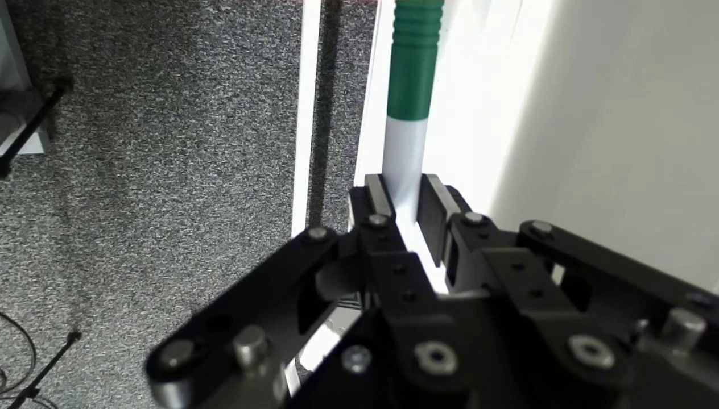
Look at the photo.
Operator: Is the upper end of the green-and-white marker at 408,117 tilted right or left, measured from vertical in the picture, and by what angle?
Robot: Right by 5 degrees.
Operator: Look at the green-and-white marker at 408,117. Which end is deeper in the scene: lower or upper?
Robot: The lower end.
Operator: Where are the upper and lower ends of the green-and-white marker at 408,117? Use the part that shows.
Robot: 418,0 and 399,221
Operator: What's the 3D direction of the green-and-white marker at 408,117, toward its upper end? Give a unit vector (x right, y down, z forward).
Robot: x=0.03, y=-0.90, z=-0.44
